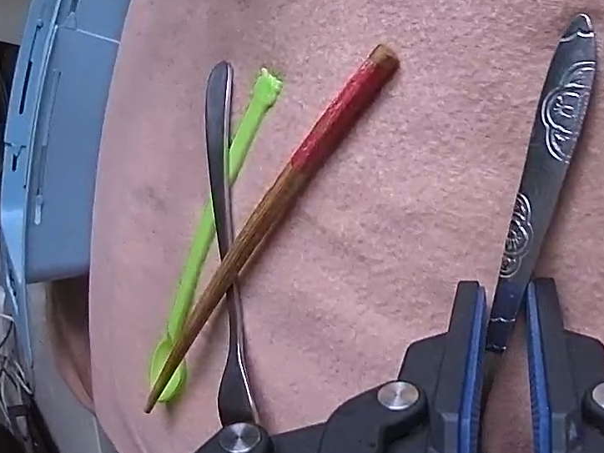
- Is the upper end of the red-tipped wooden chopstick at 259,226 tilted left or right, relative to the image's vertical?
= Right
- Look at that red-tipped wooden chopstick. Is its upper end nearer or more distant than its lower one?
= Nearer
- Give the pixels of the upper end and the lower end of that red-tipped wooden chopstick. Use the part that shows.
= 393,52 and 144,410
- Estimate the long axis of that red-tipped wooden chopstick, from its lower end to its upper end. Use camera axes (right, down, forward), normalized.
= x=0.52, y=-0.64, z=-0.57
